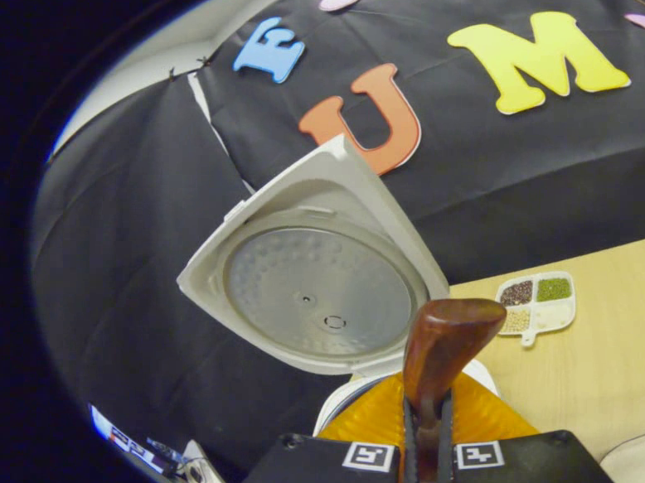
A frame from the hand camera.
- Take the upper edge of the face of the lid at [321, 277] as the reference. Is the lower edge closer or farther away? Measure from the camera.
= farther away
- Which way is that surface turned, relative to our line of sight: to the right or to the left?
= left
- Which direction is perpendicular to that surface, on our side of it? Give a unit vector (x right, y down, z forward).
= x=-0.21, y=0.51, z=-0.84
